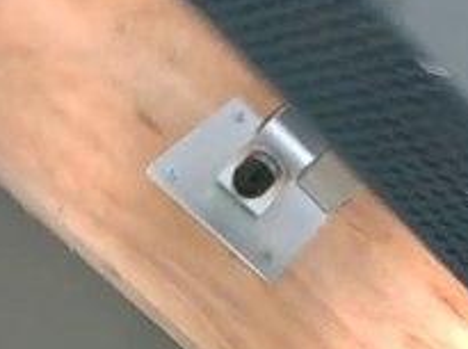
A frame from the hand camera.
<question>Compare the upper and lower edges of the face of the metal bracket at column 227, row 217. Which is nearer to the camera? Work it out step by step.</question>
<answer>Normal (right, down, forward): x=0.41, y=-0.54, z=-0.74
Result: lower</answer>
